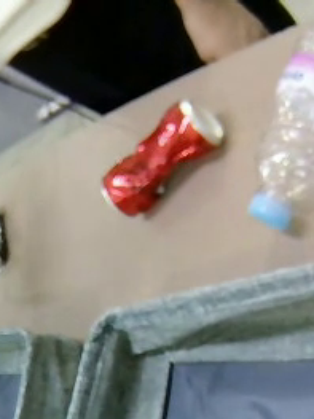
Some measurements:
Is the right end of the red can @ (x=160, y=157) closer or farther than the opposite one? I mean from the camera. Closer
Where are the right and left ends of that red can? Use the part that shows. (x=208, y=109) and (x=112, y=205)
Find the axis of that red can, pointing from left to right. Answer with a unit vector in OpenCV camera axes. [0.66, -0.60, -0.45]
